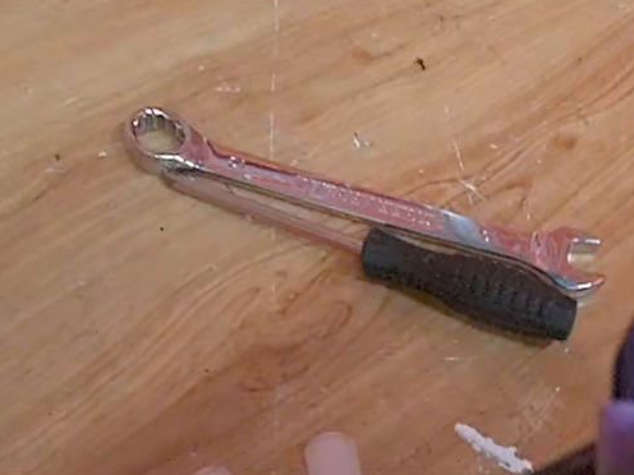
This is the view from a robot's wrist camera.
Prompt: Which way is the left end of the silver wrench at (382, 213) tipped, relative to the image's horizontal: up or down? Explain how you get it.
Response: Ends: left (125, 152); right (604, 265)
Result: Up.

